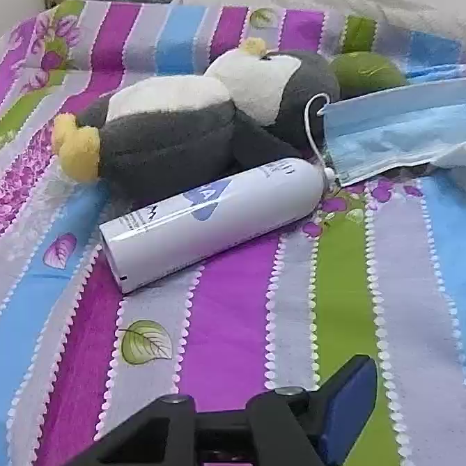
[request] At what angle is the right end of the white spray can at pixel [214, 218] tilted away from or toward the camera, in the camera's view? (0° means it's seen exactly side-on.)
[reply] Away from the camera by 20 degrees
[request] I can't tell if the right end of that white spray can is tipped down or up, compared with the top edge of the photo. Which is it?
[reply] Up
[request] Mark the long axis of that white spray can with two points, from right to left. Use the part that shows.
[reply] [324, 176] and [108, 263]
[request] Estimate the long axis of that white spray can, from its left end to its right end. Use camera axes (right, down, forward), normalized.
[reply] (0.87, -0.35, 0.35)
